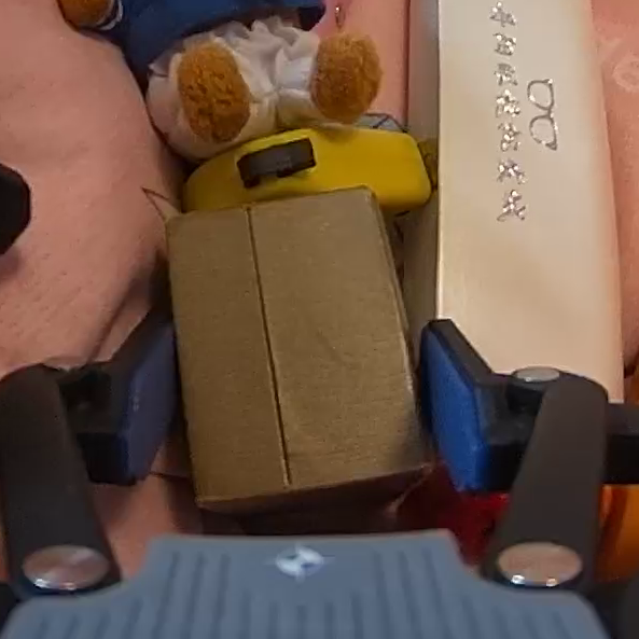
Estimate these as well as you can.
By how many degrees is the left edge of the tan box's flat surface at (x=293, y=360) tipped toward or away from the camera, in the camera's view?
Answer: 3° away
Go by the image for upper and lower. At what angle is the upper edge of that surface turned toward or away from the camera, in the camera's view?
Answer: 15° away
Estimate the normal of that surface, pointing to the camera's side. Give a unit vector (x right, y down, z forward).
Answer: [-0.02, -0.31, -0.95]
